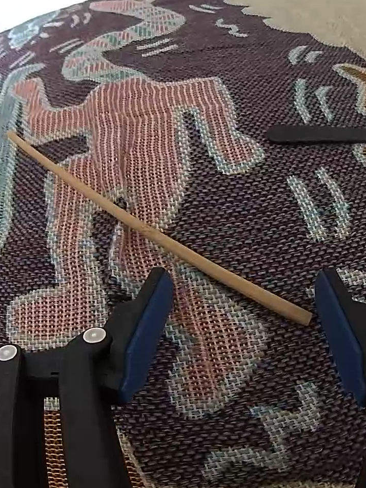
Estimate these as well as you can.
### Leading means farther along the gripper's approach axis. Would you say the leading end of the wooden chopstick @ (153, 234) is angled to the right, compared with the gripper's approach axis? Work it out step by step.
Ends: left (7, 132); right (310, 321)
Axis, right to left (right, down, forward): x=-0.80, y=-0.46, z=0.38
Fingers: x=0.16, y=-0.42, z=0.89
Result: no

